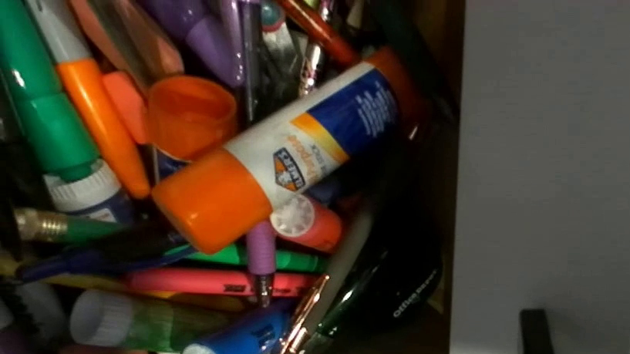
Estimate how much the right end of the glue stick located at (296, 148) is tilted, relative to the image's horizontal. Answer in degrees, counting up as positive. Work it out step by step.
Ends: right (407, 74); left (176, 228)
Result: 34
